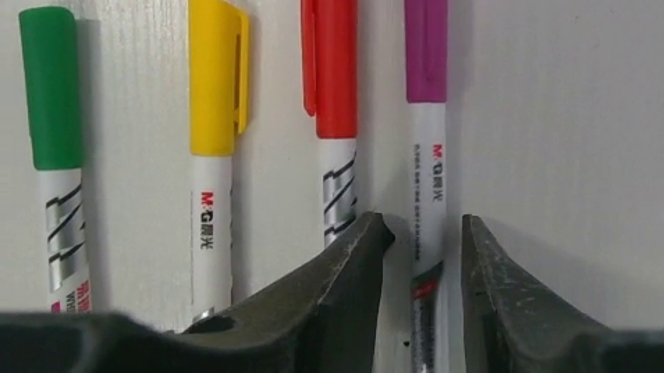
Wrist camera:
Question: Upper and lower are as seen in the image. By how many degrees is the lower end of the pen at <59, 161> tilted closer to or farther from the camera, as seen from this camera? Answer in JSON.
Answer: {"direction": "farther", "degrees": 5}

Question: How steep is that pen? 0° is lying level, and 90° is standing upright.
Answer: 1 deg

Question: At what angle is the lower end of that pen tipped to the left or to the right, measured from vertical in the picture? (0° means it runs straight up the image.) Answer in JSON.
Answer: {"direction": "right", "degrees": 5}

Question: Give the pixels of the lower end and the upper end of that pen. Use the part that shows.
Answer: <72, 314> and <46, 6>

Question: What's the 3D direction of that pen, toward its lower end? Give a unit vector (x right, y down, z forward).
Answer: (0.04, 0.99, 0.14)

